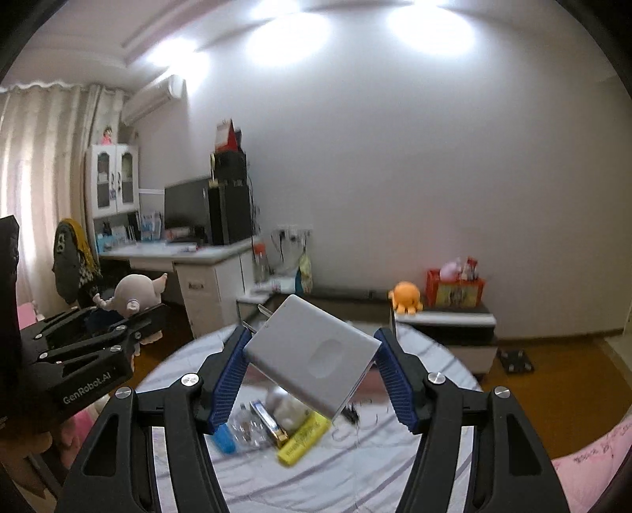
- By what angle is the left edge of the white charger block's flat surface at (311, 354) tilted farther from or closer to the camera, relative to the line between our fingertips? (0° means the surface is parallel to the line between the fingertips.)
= 9 degrees farther from the camera
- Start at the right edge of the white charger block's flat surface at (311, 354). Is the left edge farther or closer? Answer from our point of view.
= farther
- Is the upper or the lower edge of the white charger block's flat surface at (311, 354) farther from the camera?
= the upper edge
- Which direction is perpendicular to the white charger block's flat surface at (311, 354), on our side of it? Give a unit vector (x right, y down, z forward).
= x=-0.14, y=-0.60, z=-0.78
